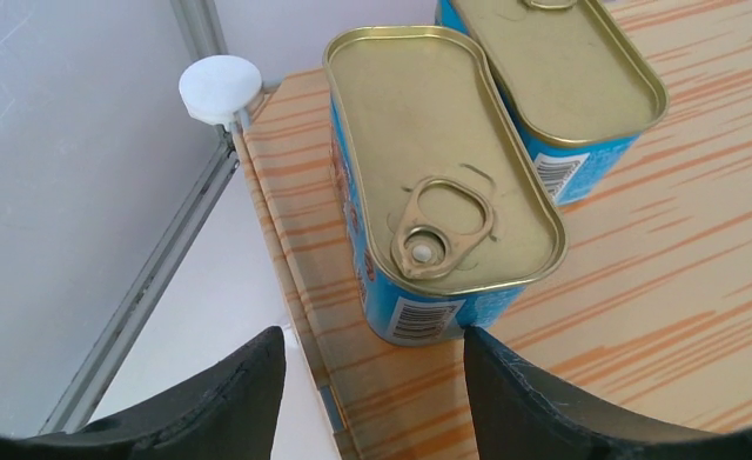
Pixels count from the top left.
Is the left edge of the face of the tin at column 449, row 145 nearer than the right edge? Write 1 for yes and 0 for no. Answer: 1
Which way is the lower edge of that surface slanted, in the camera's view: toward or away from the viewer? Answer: Toward the viewer.
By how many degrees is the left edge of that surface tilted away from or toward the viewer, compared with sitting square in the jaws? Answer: Toward the viewer by 5 degrees.
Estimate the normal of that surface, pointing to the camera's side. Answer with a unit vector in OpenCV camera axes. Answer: x=0.08, y=-0.51, z=-0.85
